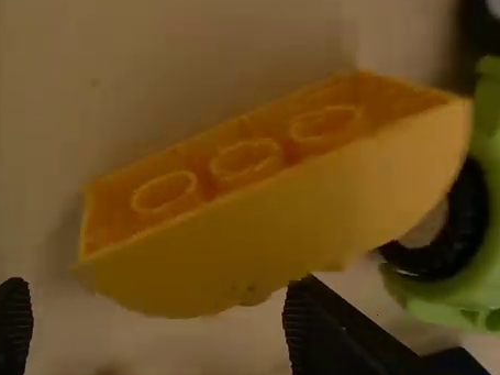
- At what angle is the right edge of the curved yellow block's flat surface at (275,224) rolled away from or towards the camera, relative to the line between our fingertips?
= 3° away from the camera
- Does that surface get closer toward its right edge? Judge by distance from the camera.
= no
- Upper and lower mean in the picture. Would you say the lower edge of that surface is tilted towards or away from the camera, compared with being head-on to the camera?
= away from the camera
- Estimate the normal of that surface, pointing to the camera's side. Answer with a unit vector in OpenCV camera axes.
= [0.24, 0.43, -0.87]
